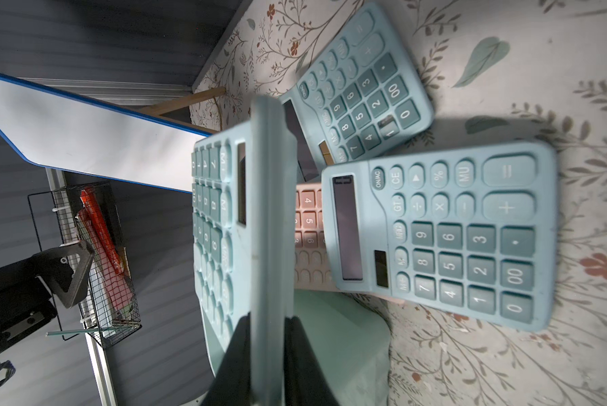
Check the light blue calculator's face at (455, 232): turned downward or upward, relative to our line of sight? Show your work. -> Normal (right, down, forward): (-0.53, 0.27, -0.80)
Result: Downward
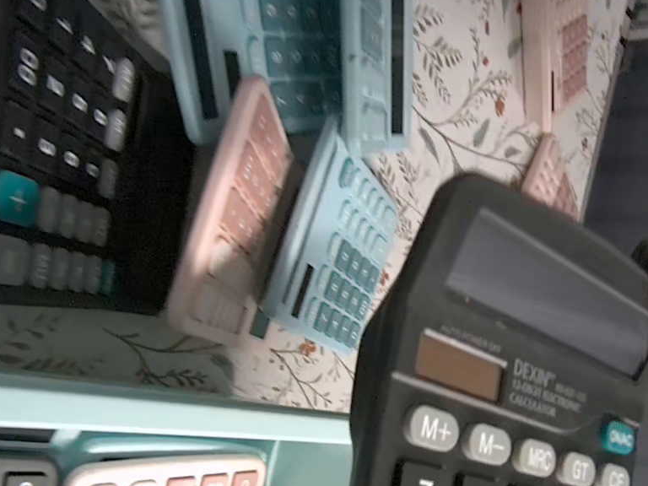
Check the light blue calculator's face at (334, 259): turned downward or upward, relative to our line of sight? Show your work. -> Normal (right, down, forward): (0.81, 0.20, -0.55)
Result: Downward
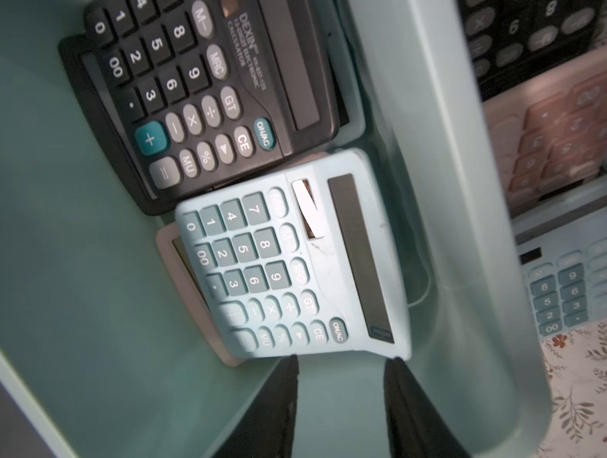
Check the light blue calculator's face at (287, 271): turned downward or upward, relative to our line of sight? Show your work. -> Normal (right, down, forward): (-0.39, 0.31, -0.87)
Result: Downward
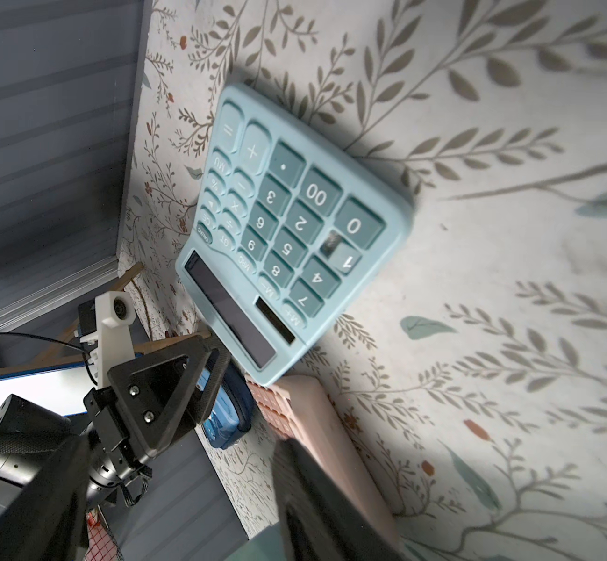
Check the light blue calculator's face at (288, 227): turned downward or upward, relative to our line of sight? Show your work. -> Normal (right, down, forward): (-0.60, 0.39, -0.70)
Result: Downward
